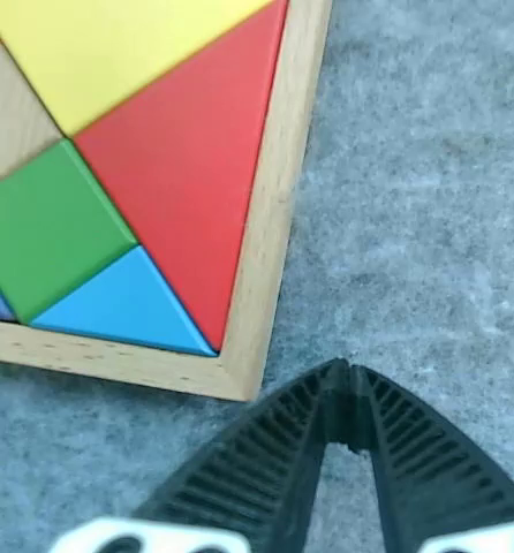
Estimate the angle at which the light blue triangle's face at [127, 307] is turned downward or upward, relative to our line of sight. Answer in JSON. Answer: {"direction": "up", "degrees": 4}
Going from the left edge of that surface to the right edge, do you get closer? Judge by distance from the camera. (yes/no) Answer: yes
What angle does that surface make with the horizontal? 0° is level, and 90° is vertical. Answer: 1 degree
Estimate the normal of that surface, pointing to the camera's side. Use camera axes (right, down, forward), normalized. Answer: (-0.25, -0.12, -0.96)
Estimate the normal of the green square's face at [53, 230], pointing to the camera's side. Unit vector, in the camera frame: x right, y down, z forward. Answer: (-0.26, -0.13, -0.96)
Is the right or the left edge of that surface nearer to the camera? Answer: right
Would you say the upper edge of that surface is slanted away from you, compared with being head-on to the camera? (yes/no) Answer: yes
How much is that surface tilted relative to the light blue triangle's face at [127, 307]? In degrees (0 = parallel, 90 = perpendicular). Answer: 1 degree
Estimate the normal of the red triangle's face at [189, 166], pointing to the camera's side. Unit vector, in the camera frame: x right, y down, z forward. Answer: (-0.24, -0.13, -0.96)
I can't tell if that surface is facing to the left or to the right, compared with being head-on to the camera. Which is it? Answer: left
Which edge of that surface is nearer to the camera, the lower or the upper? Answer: lower
